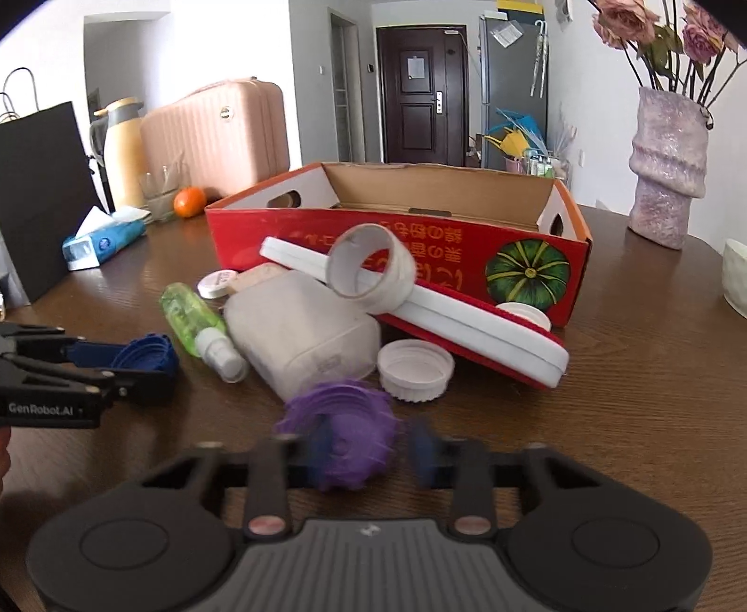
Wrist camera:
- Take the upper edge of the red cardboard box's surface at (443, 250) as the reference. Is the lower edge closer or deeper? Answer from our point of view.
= deeper
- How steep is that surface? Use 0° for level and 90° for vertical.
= 88°
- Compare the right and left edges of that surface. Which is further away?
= left
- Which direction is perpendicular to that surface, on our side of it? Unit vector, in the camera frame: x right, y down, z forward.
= x=-0.37, y=0.54, z=-0.76
